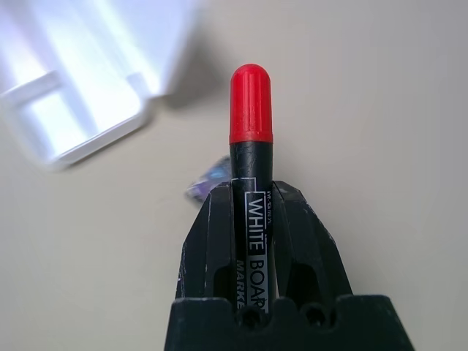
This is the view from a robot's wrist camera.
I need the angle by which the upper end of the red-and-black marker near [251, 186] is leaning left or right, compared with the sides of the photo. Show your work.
Ends: upper [249, 64]; lower [253, 312]
Result: 1 degree left

